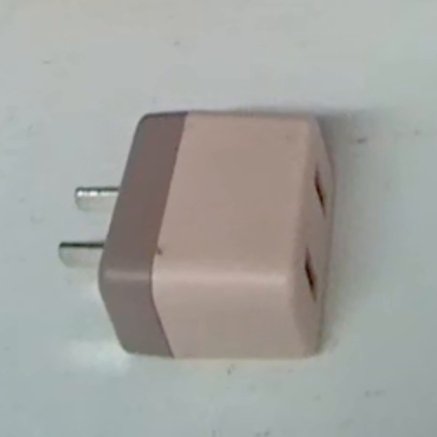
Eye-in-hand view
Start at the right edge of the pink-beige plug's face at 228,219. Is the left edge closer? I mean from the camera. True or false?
false
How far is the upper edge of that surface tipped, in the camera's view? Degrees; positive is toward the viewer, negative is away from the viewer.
-36
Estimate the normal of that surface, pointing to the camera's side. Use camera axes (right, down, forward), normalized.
(-0.23, -0.57, -0.79)
